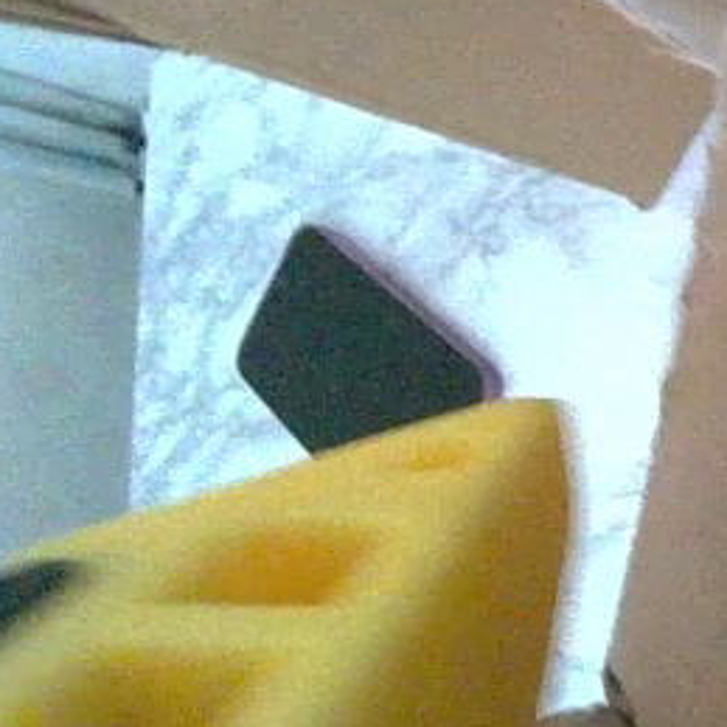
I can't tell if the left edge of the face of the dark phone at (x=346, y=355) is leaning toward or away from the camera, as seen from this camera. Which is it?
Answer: Away
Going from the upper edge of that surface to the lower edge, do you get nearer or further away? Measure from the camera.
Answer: Nearer
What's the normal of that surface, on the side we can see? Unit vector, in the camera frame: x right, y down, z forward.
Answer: [-0.80, -0.13, -0.59]
